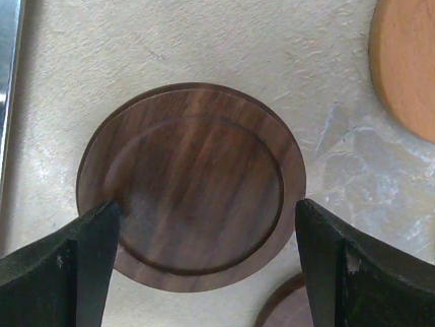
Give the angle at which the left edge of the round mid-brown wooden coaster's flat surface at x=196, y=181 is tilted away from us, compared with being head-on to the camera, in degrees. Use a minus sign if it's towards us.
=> -3
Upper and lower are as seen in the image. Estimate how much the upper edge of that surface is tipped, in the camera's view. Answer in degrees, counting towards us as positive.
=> 25
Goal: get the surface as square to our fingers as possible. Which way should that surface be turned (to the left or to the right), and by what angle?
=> Turn it 5° left
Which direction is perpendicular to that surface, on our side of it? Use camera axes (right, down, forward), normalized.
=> (0.10, 0.38, -0.92)
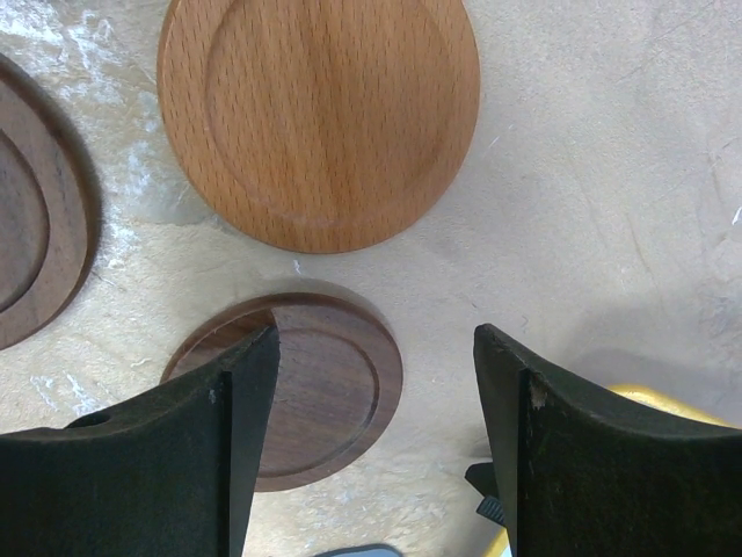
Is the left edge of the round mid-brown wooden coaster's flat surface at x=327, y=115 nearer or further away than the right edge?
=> Nearer
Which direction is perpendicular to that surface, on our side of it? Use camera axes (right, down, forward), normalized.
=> (0.30, 0.43, -0.85)
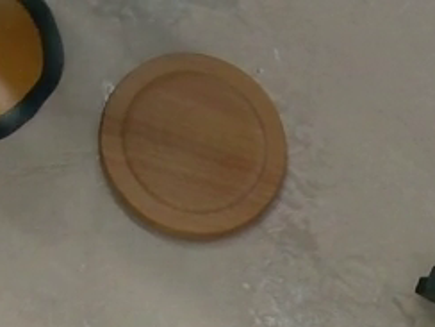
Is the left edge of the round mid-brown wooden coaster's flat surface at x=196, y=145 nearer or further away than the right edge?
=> Nearer
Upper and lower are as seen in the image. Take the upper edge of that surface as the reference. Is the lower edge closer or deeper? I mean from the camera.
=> Closer
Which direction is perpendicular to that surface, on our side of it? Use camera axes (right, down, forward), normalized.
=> (0.16, -0.40, -0.90)
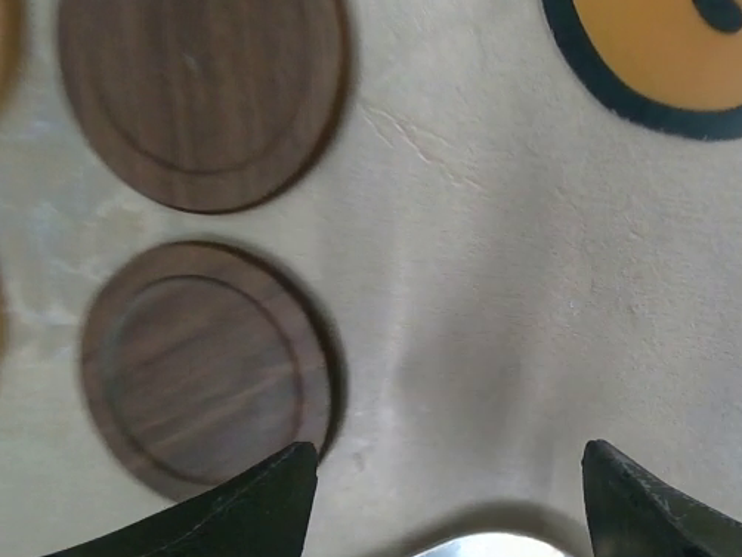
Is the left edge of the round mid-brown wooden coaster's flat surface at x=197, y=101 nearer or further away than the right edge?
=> Further away
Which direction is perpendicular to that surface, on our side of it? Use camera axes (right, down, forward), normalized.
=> (-0.33, 0.08, -0.94)
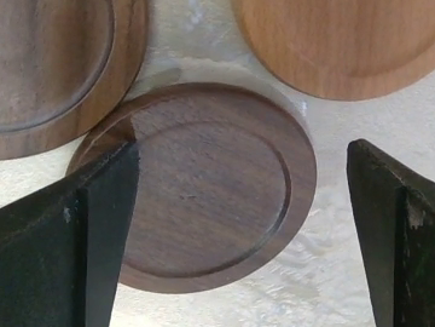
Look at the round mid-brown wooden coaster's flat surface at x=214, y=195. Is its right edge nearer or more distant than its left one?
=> More distant
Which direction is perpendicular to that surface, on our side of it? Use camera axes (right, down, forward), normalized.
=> (0.15, 0.57, -0.80)
